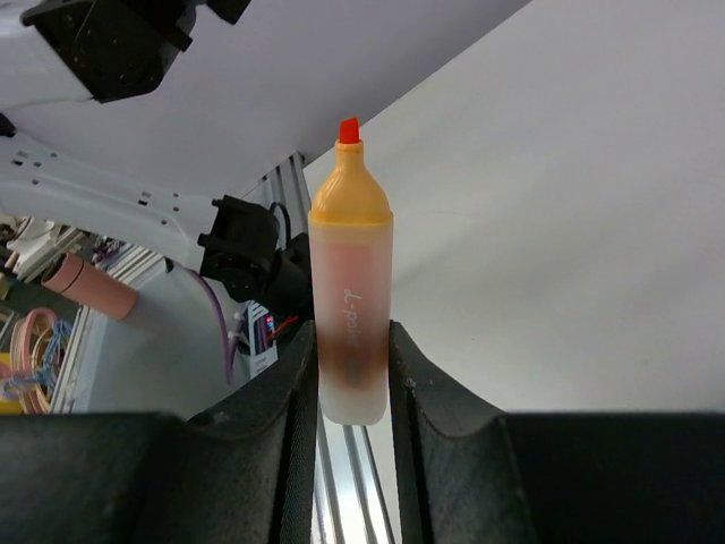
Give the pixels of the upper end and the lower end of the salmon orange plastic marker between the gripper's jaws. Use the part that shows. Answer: x=348, y=119 and x=355, y=424
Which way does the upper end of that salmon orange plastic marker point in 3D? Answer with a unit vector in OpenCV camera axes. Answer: x=-0.01, y=-0.91, z=-0.41
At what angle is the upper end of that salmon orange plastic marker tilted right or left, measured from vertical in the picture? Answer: 1 degree left.
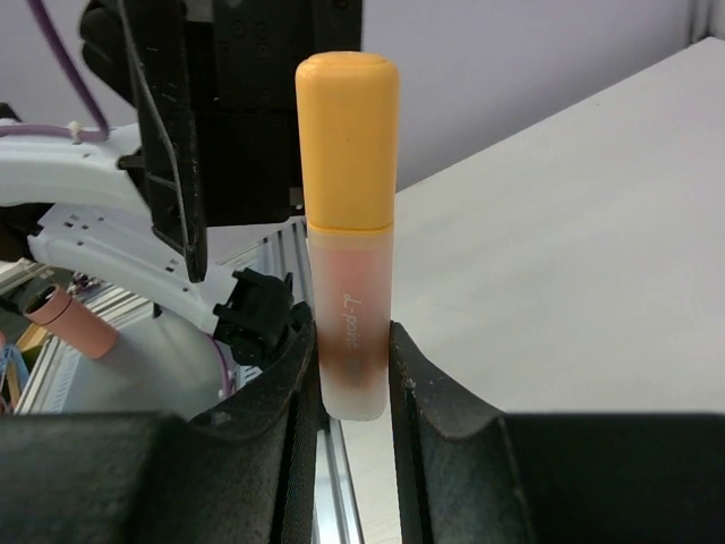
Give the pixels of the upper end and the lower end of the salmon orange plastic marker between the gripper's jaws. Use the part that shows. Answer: x=350, y=52 and x=350, y=420
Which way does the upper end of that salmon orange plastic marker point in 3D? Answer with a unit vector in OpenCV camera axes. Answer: x=0.01, y=-0.87, z=-0.50
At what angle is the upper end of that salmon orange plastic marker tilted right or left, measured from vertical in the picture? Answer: 0 degrees.
